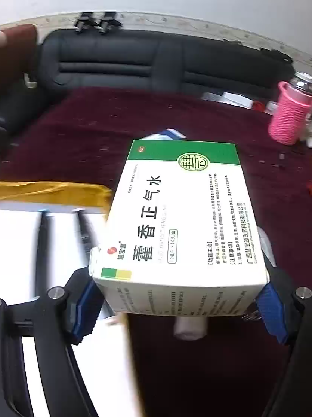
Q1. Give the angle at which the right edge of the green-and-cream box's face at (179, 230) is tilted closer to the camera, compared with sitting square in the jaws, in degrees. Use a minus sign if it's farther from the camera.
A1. -2

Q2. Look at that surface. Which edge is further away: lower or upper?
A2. the upper edge

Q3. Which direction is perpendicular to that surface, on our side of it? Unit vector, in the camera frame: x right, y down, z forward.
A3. x=-0.03, y=-0.64, z=-0.77

